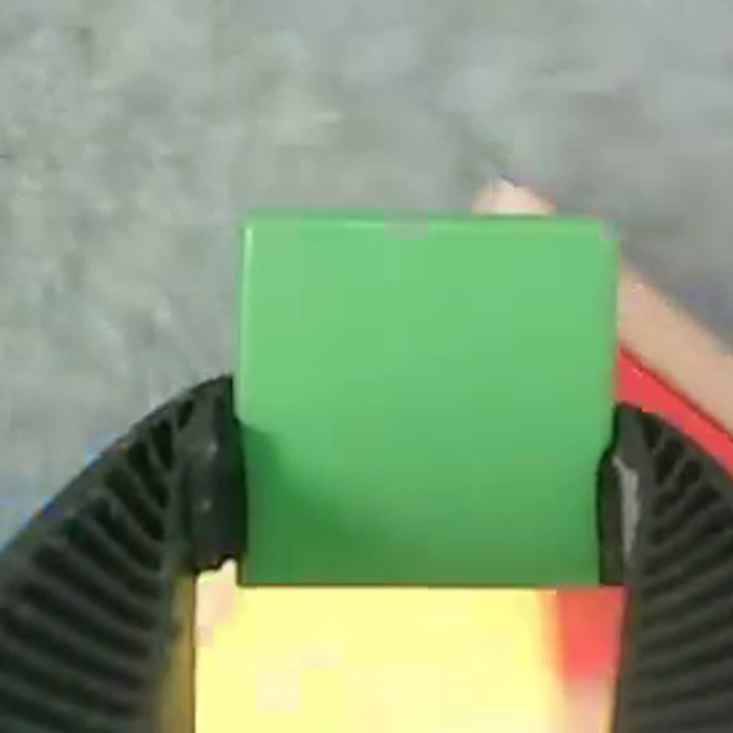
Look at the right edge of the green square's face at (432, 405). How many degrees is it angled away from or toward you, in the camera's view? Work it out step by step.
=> Normal (right, down, forward): x=0.07, y=0.05, z=-1.00
Result: 7° away from me.
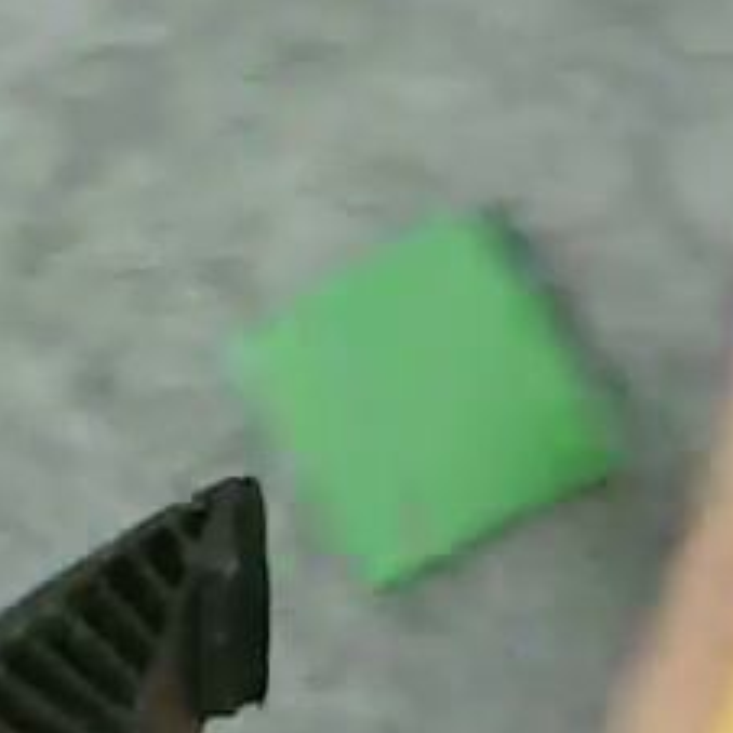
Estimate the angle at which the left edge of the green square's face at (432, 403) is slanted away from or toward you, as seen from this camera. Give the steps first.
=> Normal (right, down, forward): x=-0.10, y=0.02, z=-0.99
Result: 3° away from me.
